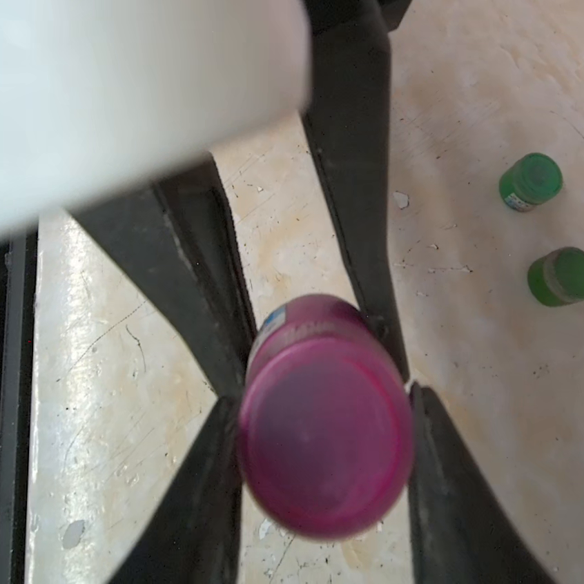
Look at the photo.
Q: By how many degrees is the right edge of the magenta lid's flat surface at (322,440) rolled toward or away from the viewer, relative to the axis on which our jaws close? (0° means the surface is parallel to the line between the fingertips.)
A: Toward by 1 degree.
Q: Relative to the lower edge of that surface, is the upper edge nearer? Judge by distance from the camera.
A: Yes.
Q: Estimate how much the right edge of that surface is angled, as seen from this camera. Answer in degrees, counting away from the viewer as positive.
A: -1
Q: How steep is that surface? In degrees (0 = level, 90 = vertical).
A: 19 degrees.
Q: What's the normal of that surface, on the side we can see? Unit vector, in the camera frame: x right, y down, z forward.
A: x=-0.08, y=0.14, z=-0.99
